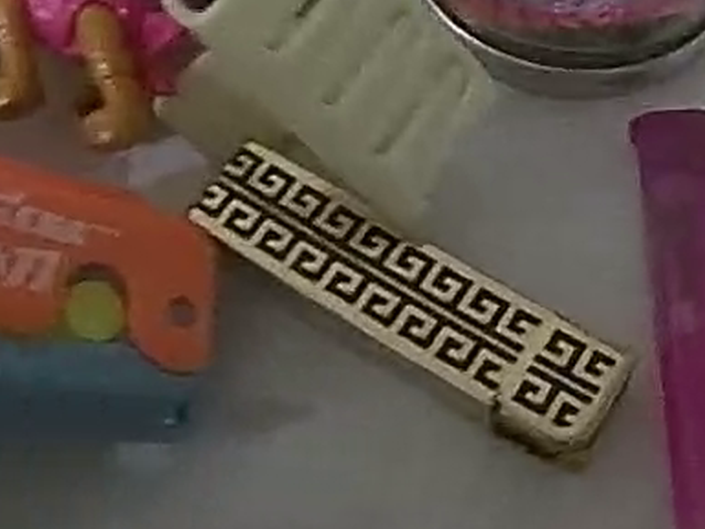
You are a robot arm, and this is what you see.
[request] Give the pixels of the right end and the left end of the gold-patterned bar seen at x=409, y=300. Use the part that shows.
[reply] x=607, y=422 and x=214, y=171
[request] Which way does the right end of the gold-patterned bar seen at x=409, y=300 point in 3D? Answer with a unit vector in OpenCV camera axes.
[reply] (0.81, 0.53, -0.24)
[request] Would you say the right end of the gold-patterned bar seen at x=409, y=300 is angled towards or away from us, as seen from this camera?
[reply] towards
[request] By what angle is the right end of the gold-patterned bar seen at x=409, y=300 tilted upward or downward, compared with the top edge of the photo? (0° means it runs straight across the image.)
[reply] down by 33 degrees
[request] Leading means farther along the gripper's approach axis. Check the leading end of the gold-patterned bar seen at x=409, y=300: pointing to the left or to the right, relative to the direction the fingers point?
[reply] left
